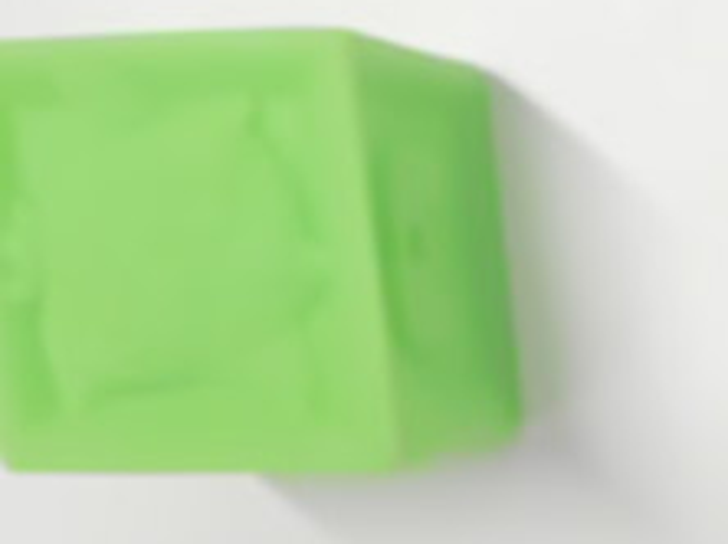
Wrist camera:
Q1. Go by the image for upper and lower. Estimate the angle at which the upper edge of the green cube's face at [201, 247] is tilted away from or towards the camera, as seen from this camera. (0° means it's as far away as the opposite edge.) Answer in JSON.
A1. {"direction": "towards", "degrees": 2}

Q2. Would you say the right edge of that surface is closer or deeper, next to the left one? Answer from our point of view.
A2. closer

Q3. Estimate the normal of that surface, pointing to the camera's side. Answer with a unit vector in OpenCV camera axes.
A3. (-0.36, 0.04, -0.93)

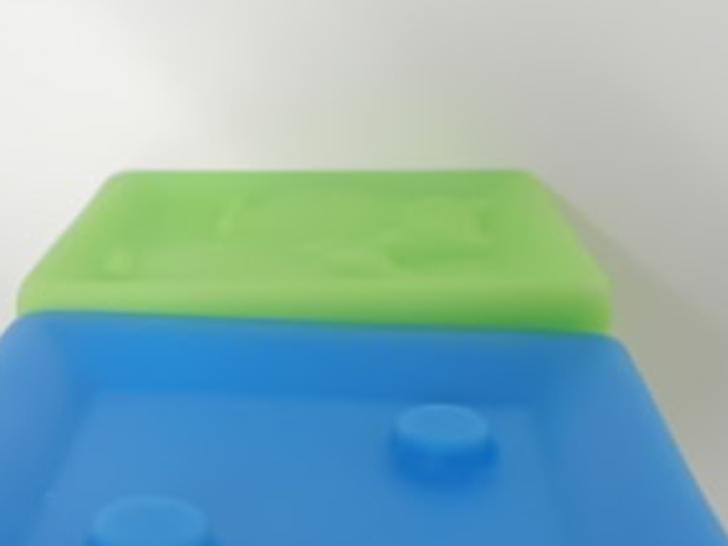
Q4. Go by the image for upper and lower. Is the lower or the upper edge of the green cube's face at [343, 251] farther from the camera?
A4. the upper edge

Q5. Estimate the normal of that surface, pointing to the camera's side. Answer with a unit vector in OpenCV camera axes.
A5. (0.03, -0.96, -0.29)

